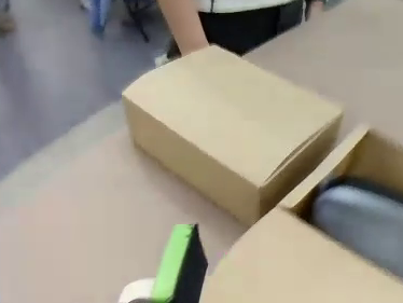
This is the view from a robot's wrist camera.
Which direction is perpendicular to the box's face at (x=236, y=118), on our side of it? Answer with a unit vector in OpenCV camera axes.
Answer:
x=-0.06, y=-0.69, z=-0.72
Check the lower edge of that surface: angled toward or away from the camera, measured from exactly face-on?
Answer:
Toward the camera.
